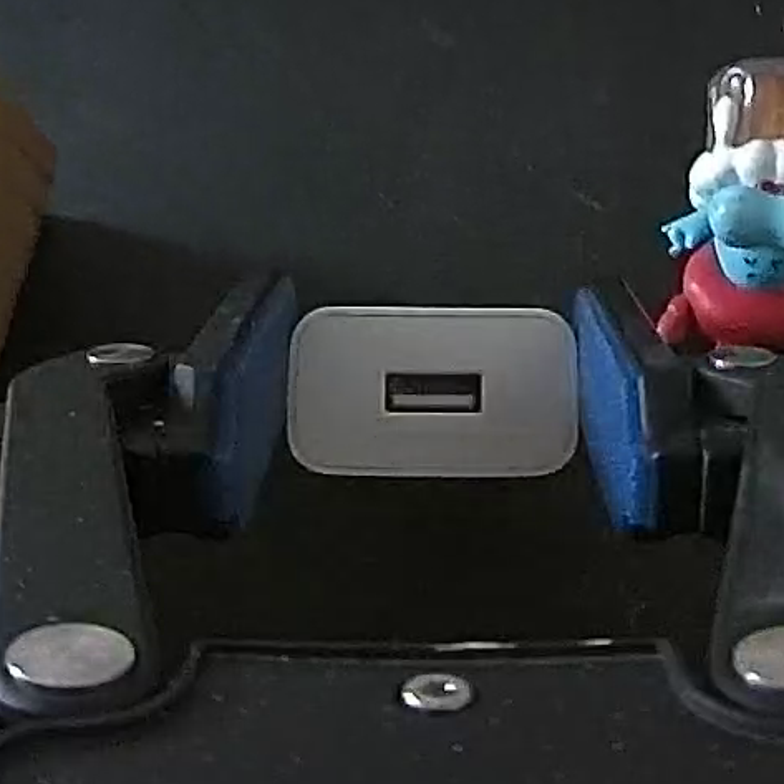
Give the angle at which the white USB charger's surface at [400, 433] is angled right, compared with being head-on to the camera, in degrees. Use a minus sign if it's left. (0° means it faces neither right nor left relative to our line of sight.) -2
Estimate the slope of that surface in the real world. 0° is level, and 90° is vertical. 21°.
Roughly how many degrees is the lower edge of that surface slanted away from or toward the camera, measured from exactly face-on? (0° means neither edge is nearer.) Toward by 1°.
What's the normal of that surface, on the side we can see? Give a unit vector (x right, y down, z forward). x=-0.05, y=-0.05, z=-1.00
